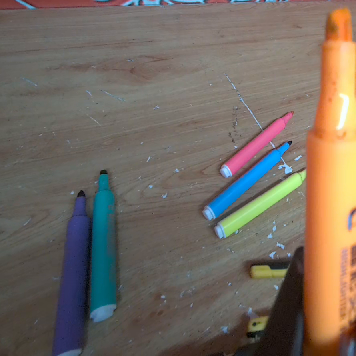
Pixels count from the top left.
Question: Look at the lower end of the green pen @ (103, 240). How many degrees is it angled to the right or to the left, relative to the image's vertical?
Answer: 1° to the left.

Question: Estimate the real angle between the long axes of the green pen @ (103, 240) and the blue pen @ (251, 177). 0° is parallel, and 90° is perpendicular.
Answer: 64°.

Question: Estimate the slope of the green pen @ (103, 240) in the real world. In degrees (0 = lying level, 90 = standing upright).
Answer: 1°.

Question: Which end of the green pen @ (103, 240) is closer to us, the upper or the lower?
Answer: The lower end.

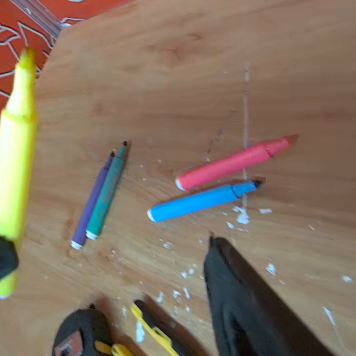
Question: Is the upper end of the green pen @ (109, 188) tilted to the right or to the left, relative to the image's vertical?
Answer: To the right.

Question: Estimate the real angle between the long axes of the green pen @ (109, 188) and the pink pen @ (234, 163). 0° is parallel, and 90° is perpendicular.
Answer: 61°.

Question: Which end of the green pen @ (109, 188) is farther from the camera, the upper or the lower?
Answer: The upper end.

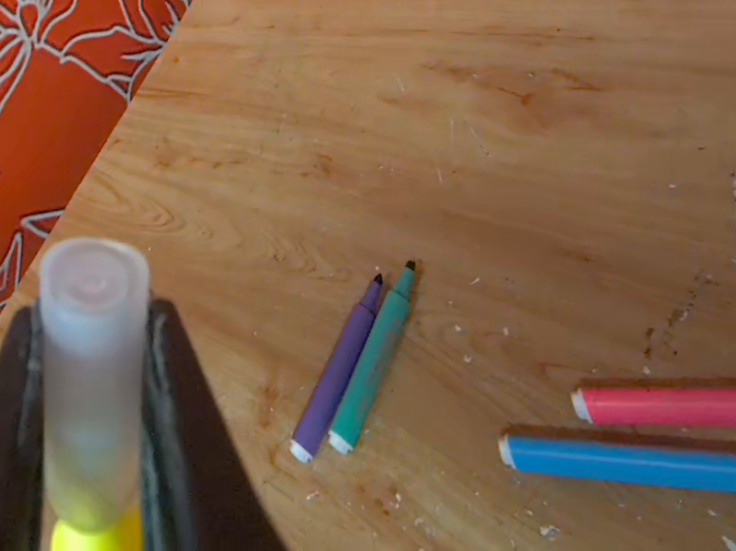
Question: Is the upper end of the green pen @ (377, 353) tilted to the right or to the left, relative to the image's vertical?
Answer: To the right.

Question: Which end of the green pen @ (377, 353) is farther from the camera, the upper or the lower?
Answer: The upper end.

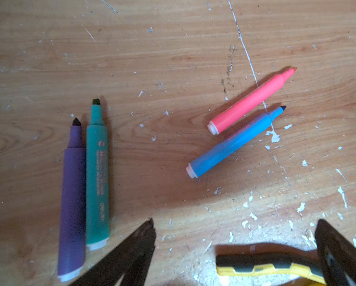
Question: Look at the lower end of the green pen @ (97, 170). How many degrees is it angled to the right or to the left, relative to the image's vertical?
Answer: 1° to the right.

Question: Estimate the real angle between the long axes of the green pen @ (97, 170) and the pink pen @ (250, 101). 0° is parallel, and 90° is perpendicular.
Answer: 61°.

